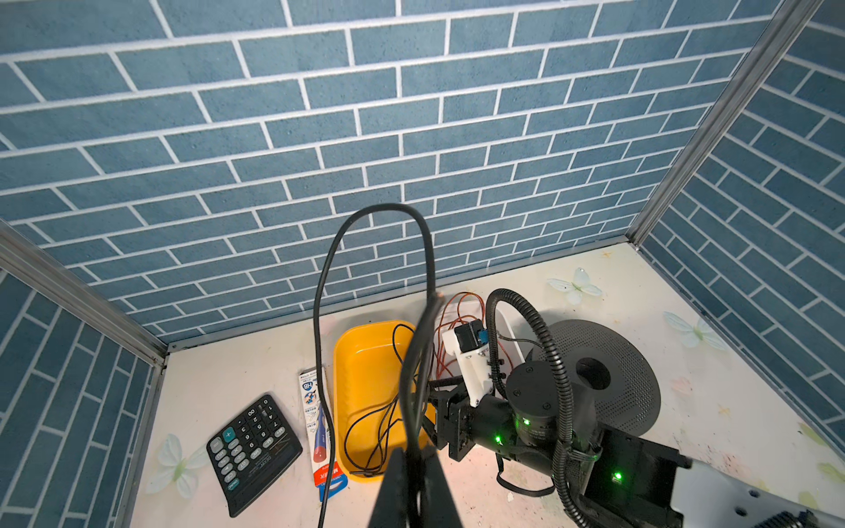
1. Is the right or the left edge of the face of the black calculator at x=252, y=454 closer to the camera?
right
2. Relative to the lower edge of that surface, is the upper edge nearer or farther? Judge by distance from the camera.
farther
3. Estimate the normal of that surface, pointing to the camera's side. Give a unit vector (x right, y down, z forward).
[-0.08, -0.74, -0.66]
